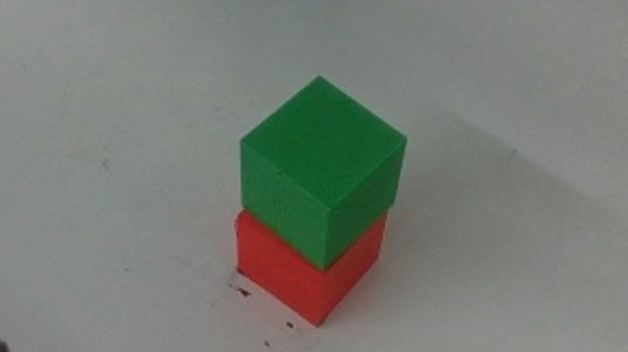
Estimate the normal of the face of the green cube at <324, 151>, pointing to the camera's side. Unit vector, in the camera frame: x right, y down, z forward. (0.07, -0.53, -0.85)
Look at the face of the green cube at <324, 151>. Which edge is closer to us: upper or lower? Lower
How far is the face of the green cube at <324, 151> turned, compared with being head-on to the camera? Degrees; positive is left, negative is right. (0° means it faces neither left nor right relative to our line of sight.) -5
